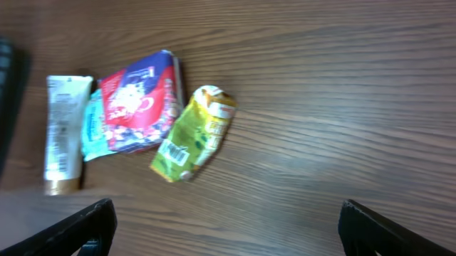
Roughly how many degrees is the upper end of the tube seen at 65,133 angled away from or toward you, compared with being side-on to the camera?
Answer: 5 deg away
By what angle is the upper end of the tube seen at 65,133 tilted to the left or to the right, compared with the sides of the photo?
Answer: 4 deg right
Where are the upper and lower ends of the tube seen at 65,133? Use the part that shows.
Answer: 69,73 and 60,194
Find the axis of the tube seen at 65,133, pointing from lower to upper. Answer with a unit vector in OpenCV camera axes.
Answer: (-0.01, -0.99, 0.11)
